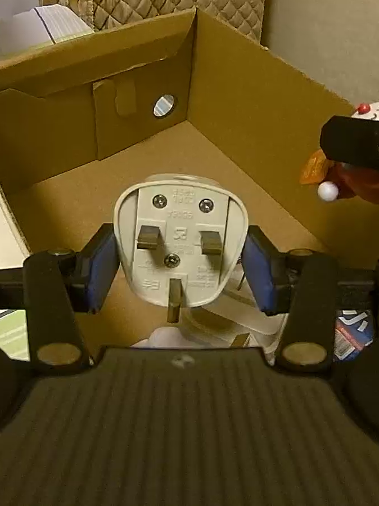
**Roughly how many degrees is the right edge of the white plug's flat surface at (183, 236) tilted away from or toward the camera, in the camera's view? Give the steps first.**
Normal (right, down, forward): [0.03, 0.15, -0.99]
Result: 1 degree away

